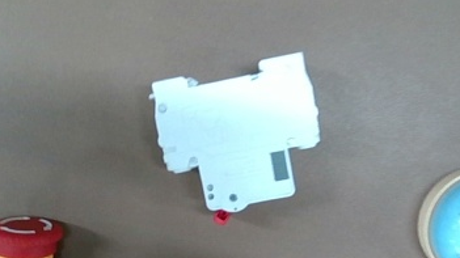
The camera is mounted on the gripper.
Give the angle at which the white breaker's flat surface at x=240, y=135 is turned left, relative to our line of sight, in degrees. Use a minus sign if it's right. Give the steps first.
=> Normal (right, down, forward): (-0.08, 0.00, -1.00)
Result: 4
